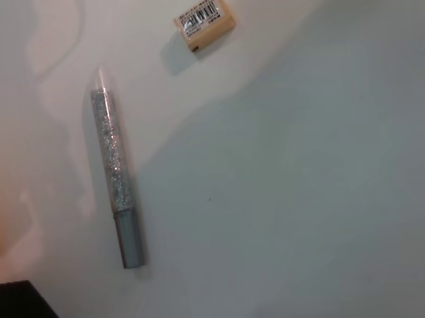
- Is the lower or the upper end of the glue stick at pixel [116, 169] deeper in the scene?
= upper
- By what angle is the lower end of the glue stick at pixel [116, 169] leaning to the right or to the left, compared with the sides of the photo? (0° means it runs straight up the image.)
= 11° right
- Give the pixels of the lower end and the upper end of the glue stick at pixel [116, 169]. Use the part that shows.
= [134, 268] and [96, 70]
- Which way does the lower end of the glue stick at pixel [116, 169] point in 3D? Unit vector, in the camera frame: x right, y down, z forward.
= x=0.24, y=0.94, z=-0.26
